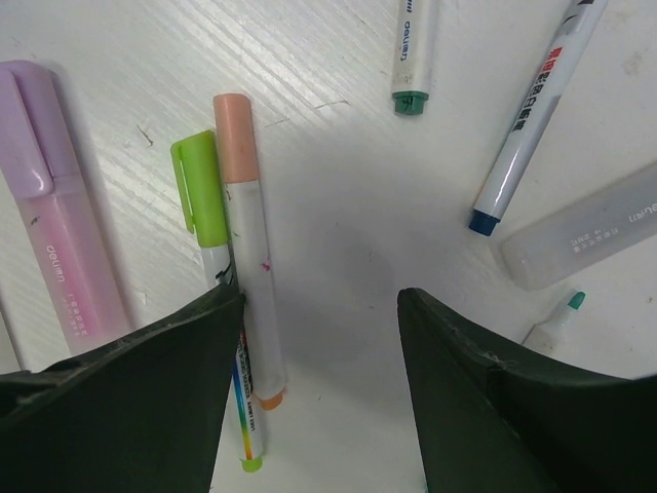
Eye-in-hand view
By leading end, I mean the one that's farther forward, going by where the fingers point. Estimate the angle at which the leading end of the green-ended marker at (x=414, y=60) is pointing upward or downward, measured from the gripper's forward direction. 51 deg up.
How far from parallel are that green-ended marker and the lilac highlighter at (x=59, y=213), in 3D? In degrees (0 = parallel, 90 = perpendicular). 11 deg.
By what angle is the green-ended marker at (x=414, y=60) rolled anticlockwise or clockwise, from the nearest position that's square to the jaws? 3 deg clockwise.
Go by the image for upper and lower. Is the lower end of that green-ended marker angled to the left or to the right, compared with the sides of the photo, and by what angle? 4 deg left.
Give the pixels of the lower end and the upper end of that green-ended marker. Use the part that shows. (x=410, y=114) and (x=419, y=0)
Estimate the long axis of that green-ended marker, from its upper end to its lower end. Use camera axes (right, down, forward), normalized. (-0.05, 0.98, 0.20)
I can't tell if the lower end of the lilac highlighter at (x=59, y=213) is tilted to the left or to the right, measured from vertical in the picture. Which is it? Right.
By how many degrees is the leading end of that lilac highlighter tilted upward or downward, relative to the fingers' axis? 56 deg up.
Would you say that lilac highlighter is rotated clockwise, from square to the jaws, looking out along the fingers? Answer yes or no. No.
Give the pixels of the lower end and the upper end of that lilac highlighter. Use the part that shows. (x=100, y=346) and (x=11, y=61)
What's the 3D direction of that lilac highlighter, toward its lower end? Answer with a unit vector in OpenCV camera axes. (0.12, 0.95, 0.28)
